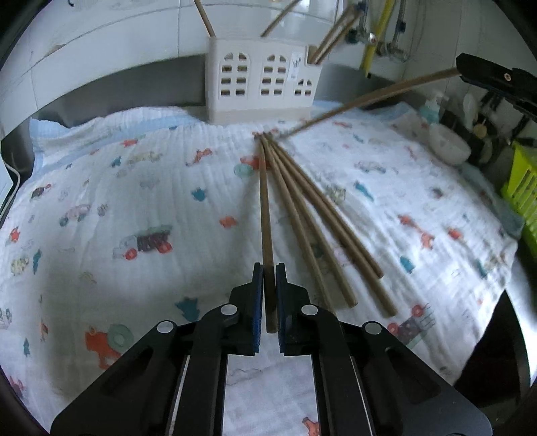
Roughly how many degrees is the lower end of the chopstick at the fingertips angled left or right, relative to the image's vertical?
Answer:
Right by 3 deg
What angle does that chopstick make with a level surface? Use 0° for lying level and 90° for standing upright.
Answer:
3 deg
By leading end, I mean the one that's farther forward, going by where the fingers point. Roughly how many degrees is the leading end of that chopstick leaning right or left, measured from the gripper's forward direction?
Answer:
Left by 3 deg
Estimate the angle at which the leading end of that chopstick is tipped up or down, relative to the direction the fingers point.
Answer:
Up by 30 deg
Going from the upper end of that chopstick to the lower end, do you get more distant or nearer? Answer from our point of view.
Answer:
Nearer
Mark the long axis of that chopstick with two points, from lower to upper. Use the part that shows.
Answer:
272,332 and 261,138
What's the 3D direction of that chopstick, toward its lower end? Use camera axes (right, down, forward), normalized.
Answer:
[0.05, 0.71, -0.70]
